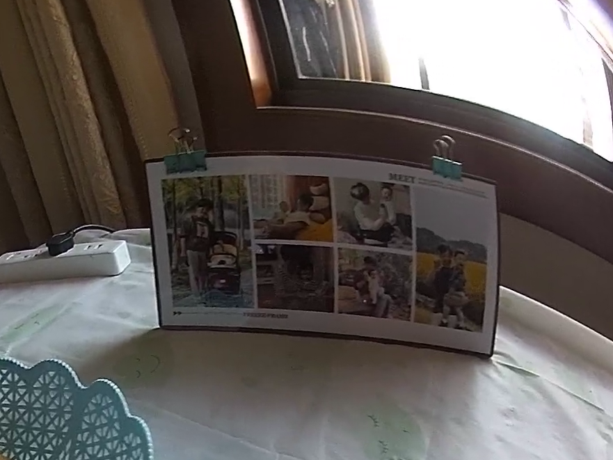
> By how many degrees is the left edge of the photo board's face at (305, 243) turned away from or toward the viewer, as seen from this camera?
3 deg toward the viewer
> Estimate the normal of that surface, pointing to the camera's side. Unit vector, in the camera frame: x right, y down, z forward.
(0.05, -0.02, -1.00)
